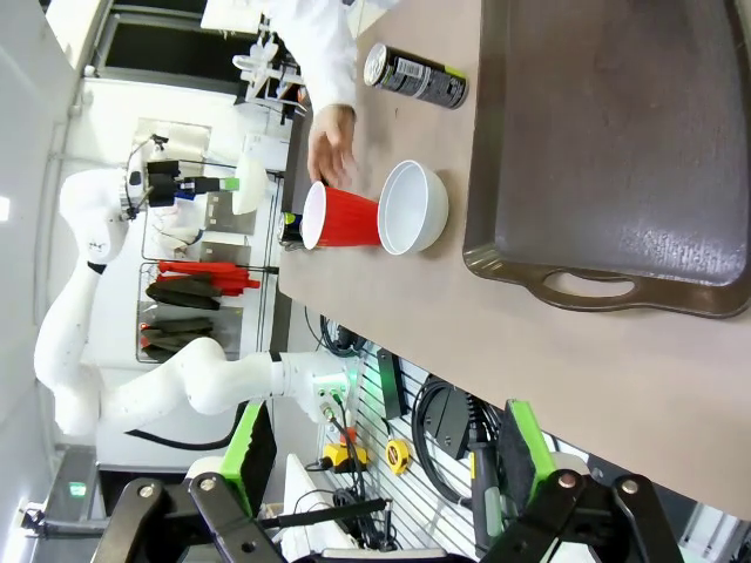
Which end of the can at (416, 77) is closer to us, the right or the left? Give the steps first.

Ends: left (365, 61); right (466, 94)
Axis, right to left (right, down, forward): (-0.89, -0.06, -0.45)
Result: left

